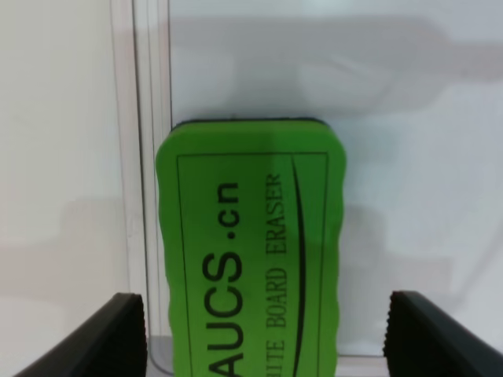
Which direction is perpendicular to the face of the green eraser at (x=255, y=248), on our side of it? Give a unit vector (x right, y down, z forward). (-0.01, 0.36, -0.93)
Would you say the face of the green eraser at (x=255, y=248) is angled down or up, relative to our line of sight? down
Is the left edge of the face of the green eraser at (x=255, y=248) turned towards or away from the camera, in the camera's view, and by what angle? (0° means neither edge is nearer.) 0°
